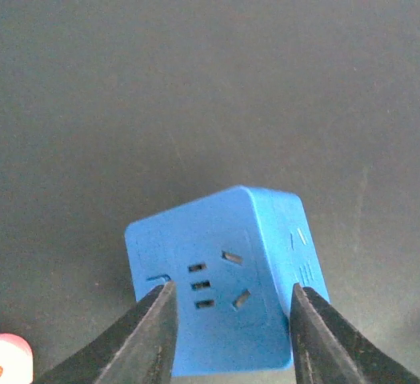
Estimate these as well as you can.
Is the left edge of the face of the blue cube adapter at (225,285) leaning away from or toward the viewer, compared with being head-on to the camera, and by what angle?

19 degrees away

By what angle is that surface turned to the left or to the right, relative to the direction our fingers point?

19 degrees left

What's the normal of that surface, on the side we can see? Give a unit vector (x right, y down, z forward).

[-0.36, -0.09, -0.93]

